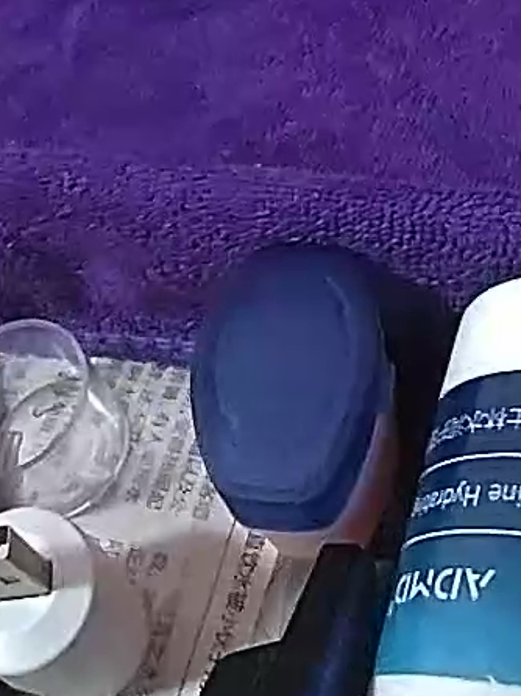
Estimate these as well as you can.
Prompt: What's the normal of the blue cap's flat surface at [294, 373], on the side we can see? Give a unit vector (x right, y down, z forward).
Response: [-0.28, -0.42, -0.86]

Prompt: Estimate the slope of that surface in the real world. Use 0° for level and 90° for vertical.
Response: 7°

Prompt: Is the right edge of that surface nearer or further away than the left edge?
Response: Nearer

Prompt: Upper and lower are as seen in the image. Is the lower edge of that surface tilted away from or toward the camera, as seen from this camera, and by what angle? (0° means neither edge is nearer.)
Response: 24° toward

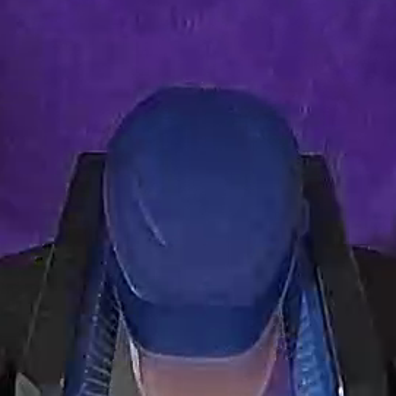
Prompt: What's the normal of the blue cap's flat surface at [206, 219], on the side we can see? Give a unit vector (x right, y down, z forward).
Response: [-0.03, -0.38, -0.92]

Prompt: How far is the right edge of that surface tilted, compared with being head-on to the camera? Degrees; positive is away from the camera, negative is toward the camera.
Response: -1

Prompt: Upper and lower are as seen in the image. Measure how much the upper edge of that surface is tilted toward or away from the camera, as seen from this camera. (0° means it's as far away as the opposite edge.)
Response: 21° away

